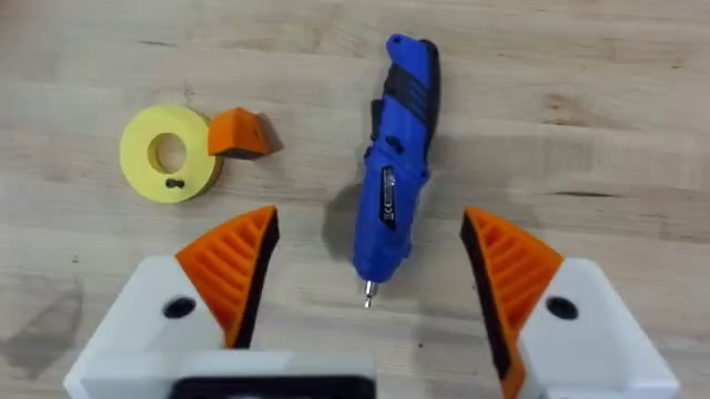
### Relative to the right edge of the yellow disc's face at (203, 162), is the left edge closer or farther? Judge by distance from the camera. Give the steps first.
Normal (right, down, forward): [-0.08, 0.06, -0.99]
Result: farther

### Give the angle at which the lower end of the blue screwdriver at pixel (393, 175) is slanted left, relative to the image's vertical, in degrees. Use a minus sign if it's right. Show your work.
Ends: lower (369, 308); upper (419, 37)
Result: 10

